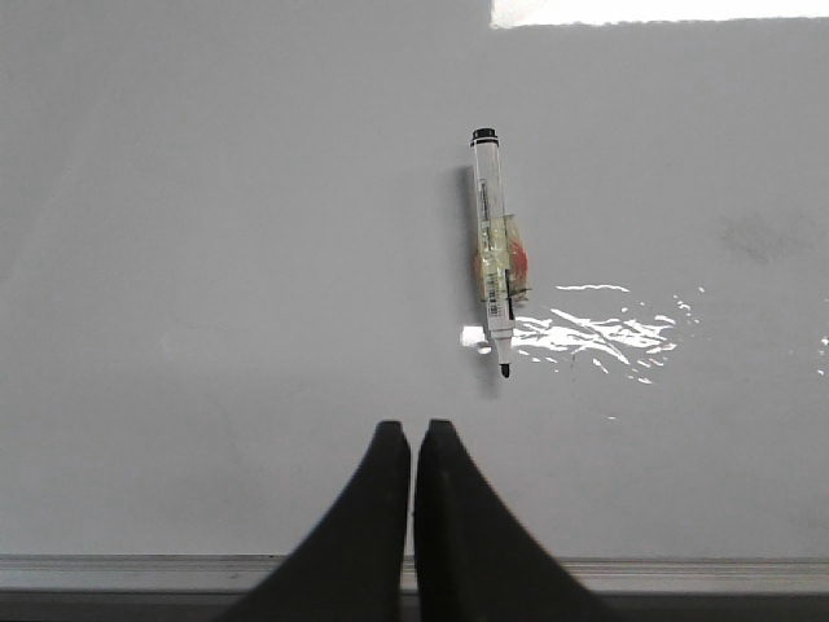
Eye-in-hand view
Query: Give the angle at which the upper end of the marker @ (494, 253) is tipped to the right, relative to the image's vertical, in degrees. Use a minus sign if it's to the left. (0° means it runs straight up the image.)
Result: -5
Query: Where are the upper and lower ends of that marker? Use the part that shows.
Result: (483, 128) and (505, 376)
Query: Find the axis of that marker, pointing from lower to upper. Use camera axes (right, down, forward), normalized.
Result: x=-0.08, y=-1.00, z=0.03
